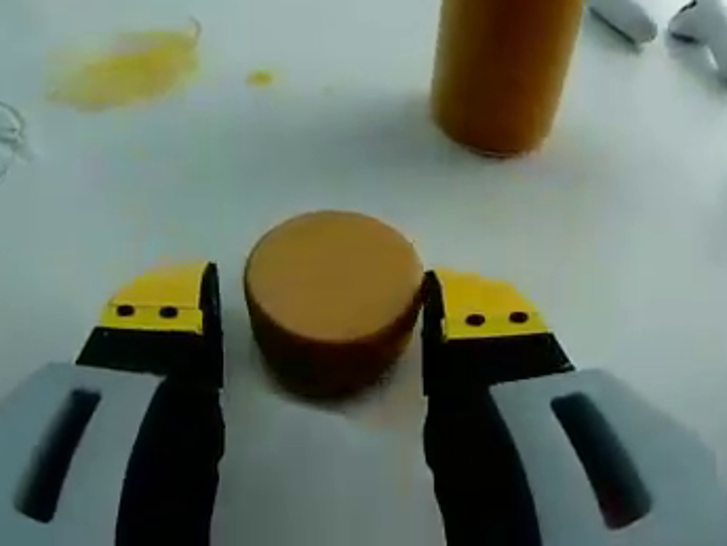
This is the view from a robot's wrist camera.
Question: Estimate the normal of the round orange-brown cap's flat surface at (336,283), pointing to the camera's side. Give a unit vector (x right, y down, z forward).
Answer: x=0.13, y=-0.56, z=-0.81

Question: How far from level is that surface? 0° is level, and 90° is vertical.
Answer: 5 degrees

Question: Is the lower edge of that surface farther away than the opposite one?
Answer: no

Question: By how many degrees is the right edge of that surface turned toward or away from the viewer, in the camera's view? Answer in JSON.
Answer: {"direction": "away", "degrees": 6}

